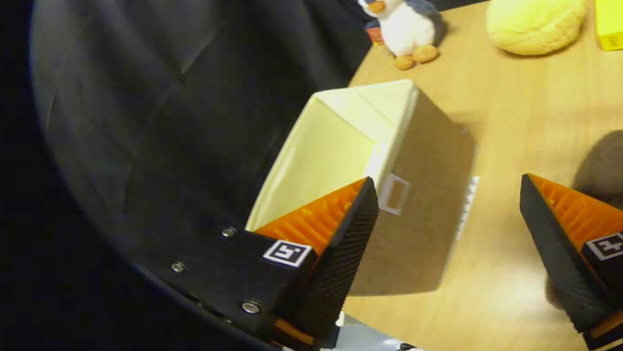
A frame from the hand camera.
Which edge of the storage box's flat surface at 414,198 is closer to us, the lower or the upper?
the upper edge
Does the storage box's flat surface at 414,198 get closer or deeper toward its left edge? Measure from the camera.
closer
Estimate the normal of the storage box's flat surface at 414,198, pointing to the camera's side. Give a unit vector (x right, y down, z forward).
(0.56, 0.17, -0.81)
